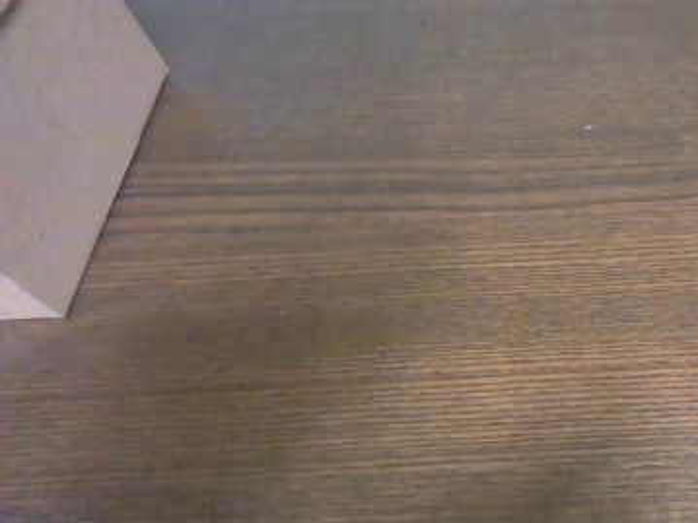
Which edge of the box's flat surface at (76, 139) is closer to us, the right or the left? left
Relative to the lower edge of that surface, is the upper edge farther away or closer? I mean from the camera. farther away
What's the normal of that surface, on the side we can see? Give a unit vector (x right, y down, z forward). x=0.94, y=-0.08, z=-0.32
